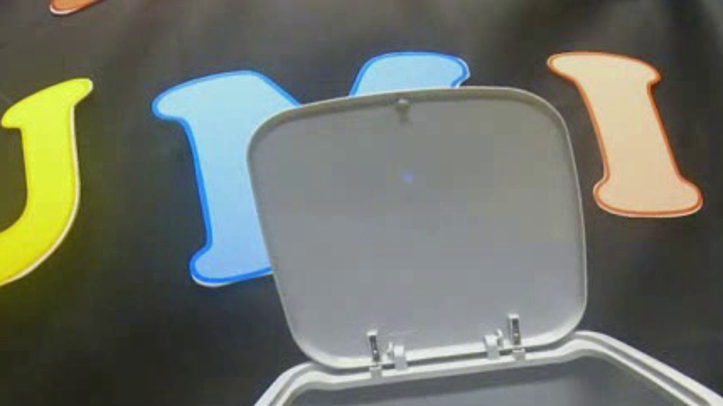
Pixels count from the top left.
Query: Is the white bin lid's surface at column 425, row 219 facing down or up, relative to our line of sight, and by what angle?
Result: 2 deg down
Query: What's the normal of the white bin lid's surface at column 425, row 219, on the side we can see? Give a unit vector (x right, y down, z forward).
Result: [-0.04, -0.01, -1.00]
